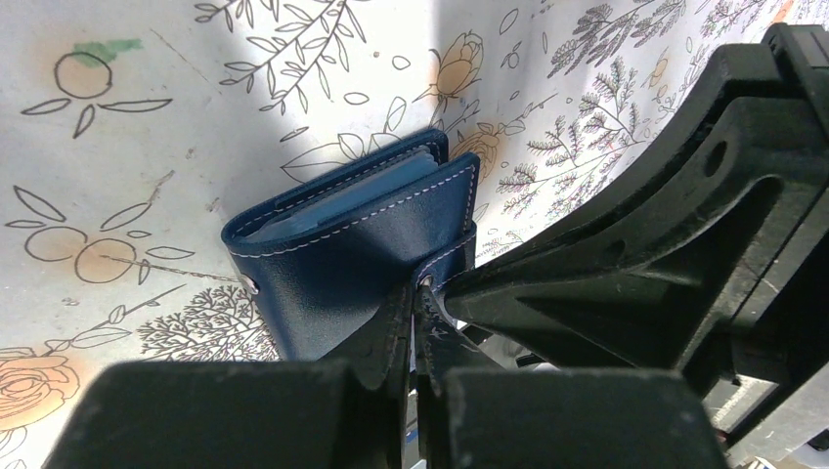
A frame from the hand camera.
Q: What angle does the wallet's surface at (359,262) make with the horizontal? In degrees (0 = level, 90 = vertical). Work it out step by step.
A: Normal (right, down, forward): (0.56, 0.56, -0.61)
Up: (0.58, 0.56, -0.58)
Result: 2 degrees.
